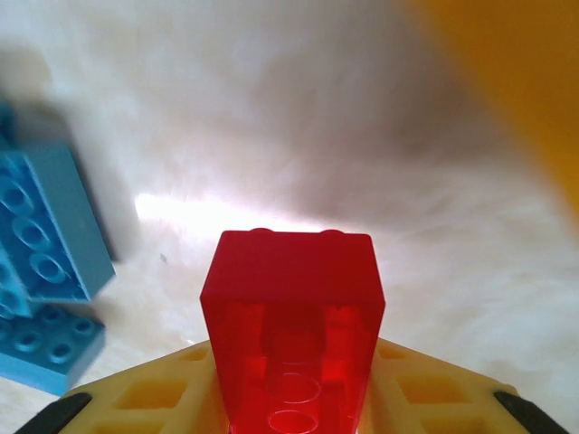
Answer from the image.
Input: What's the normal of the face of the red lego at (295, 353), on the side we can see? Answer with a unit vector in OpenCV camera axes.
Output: x=-0.07, y=0.52, z=-0.85
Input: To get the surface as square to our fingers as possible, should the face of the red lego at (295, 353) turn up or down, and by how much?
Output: turn it 6° up
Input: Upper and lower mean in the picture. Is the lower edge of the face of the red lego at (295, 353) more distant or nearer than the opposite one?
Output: more distant
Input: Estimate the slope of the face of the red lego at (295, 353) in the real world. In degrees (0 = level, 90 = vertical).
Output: 6°
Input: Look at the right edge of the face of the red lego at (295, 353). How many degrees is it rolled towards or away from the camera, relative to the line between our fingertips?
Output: 4° towards
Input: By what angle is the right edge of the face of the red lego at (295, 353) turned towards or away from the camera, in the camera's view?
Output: 6° towards
